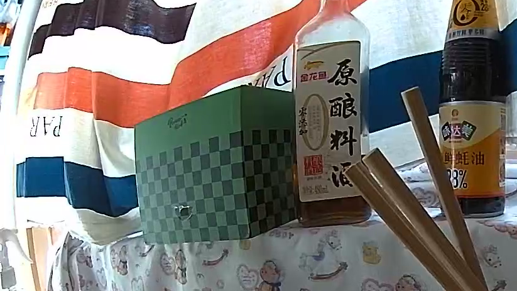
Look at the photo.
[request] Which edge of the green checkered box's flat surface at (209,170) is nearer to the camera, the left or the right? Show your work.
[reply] Normal (right, down, forward): (-0.59, 0.03, -0.80)
Result: The right edge.
